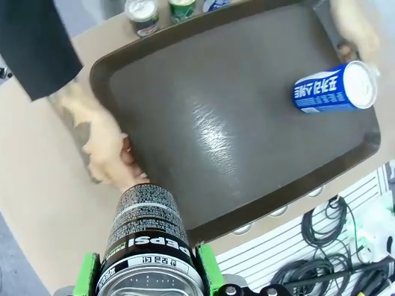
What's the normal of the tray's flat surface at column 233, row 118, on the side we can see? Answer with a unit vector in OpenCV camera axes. (0.10, 0.18, -0.98)
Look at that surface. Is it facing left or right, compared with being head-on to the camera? Right.
